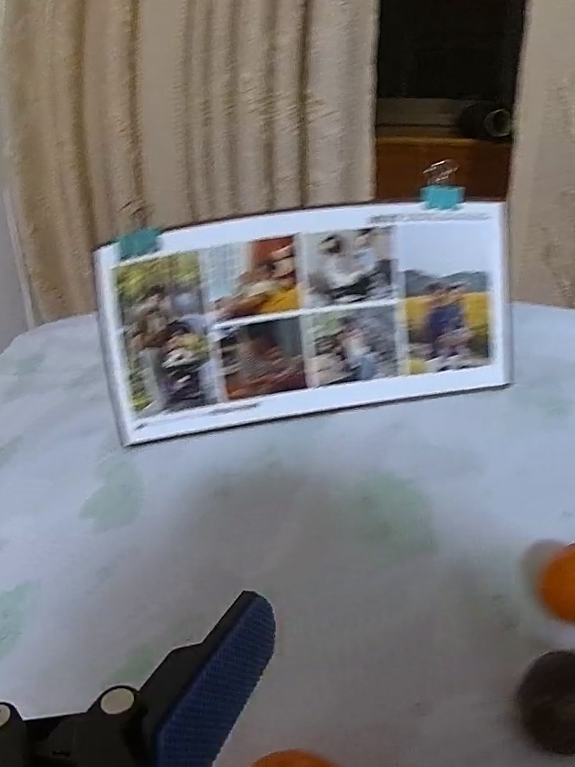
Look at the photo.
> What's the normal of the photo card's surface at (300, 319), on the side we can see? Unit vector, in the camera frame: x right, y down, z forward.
[0.00, 0.20, -0.98]
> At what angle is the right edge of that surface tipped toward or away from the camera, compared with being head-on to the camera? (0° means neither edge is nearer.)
away from the camera by 1 degree
